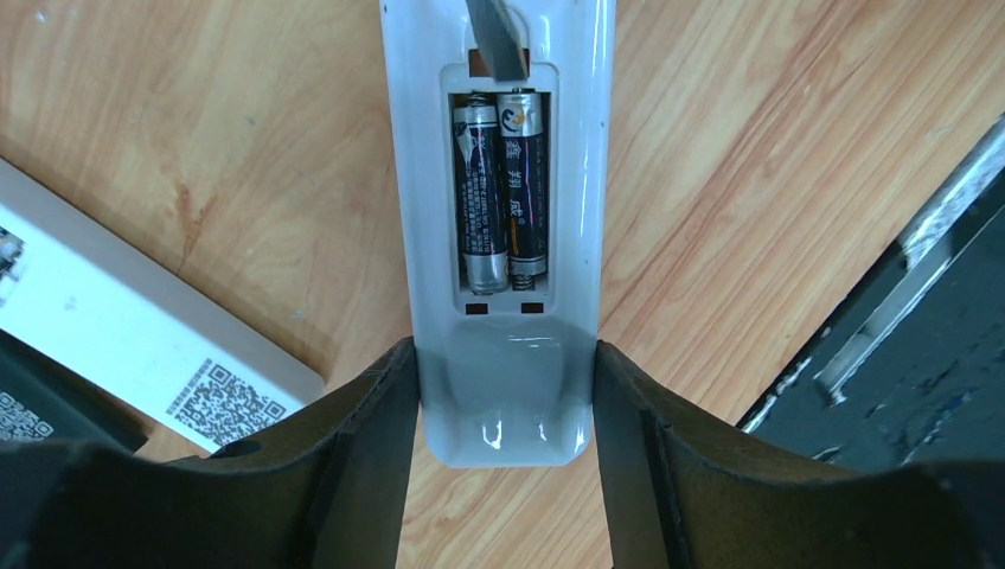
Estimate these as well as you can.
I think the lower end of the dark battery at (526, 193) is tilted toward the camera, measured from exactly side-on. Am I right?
nope

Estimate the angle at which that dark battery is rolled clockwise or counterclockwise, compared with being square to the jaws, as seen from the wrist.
5° counterclockwise

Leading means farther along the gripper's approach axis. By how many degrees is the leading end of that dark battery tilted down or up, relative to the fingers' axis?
60° up

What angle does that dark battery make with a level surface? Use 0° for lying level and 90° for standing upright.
2°

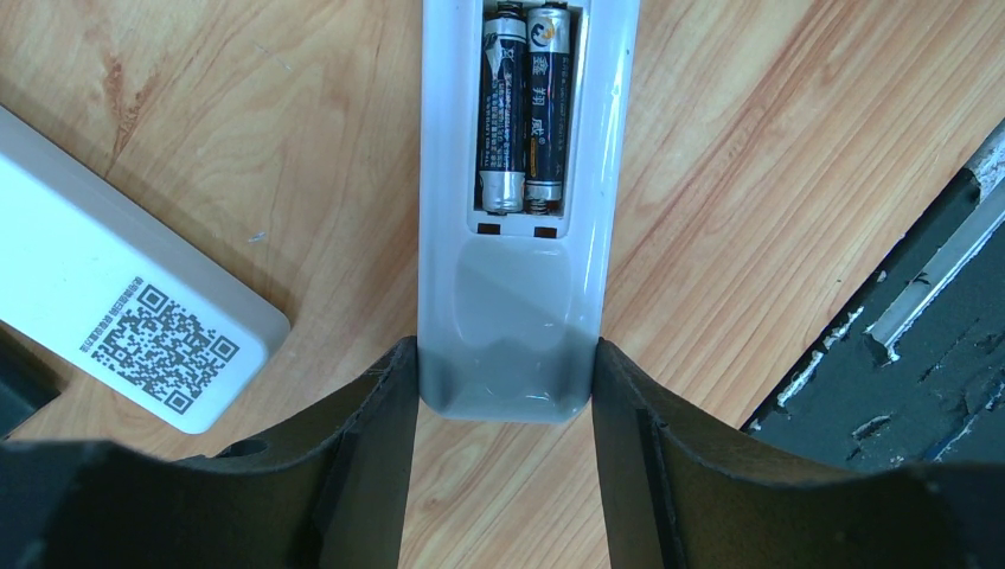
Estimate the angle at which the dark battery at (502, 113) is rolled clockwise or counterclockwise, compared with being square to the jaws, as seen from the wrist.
1° clockwise

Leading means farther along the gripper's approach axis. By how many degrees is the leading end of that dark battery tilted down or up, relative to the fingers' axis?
54° up

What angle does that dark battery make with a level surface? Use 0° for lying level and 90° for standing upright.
2°

